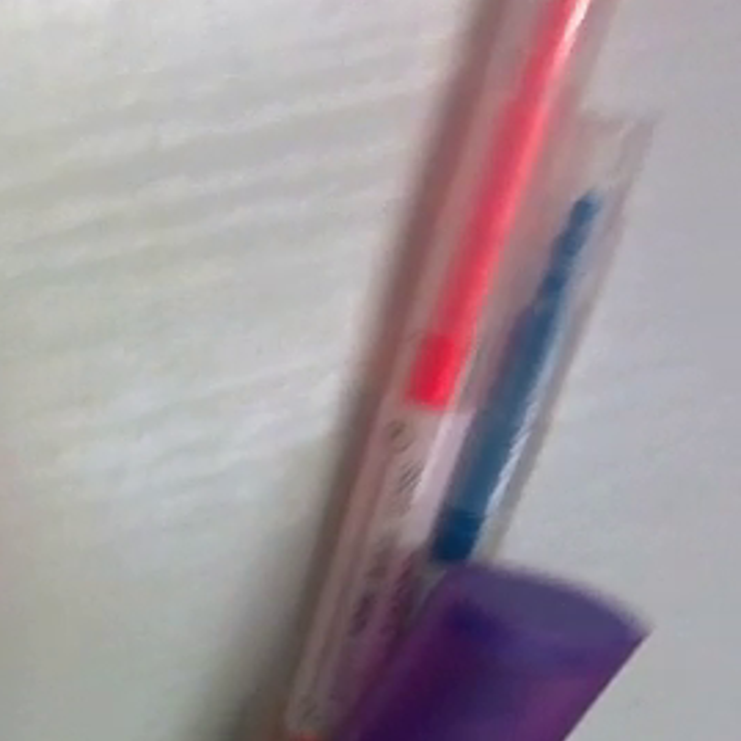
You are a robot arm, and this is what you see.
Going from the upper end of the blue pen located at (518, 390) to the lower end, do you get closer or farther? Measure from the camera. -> Farther
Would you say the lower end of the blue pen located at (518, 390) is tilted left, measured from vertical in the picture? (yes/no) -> Yes
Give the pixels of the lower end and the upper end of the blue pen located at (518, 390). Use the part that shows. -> (452, 567) and (592, 193)
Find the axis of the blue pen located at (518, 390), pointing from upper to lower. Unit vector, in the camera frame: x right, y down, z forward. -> (-0.24, 0.95, 0.18)
